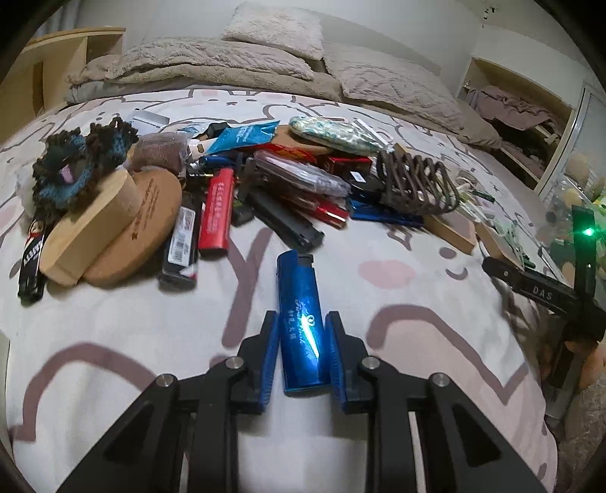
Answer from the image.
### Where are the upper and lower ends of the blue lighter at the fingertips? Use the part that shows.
(292,249) and (310,395)

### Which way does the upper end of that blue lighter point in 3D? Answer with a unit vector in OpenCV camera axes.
x=-0.12, y=-0.74, z=0.66

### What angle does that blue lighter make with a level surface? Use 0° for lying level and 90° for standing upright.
3 degrees

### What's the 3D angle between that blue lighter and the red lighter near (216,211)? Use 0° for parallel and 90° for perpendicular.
9 degrees

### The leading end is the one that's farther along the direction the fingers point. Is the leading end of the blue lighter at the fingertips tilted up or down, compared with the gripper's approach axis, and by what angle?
36 degrees up

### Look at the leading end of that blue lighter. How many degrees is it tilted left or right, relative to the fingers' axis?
8 degrees left

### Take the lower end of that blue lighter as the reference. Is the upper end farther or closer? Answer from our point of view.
farther

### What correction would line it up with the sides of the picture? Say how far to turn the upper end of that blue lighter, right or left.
turn it 7 degrees right

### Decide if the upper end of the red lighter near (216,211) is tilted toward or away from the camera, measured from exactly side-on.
away

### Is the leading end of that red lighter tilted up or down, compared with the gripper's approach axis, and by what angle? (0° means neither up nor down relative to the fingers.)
45 degrees up

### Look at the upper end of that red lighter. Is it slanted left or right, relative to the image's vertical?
right

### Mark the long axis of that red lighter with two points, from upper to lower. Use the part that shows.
(223,167) and (210,255)

